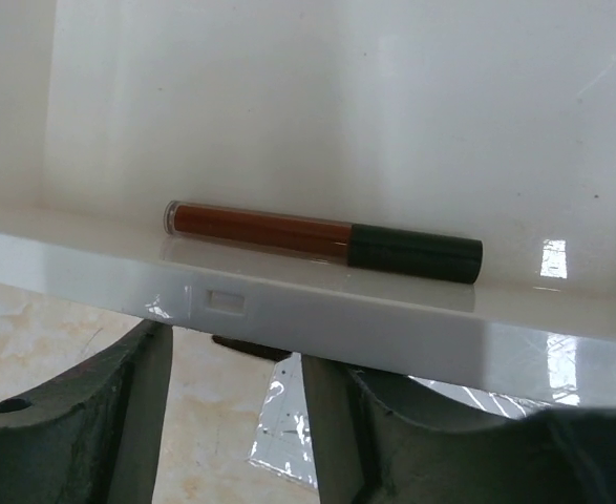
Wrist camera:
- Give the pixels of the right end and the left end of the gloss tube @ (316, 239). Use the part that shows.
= (480, 266) and (164, 214)
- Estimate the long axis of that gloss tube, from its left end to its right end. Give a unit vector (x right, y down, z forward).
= [0.97, 0.17, -0.18]
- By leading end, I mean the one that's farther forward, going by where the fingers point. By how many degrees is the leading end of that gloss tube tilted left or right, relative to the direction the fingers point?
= left by 71 degrees
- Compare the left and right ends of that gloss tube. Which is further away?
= the left end
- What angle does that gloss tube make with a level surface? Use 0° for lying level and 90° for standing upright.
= 1 degree
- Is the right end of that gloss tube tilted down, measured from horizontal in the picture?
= yes
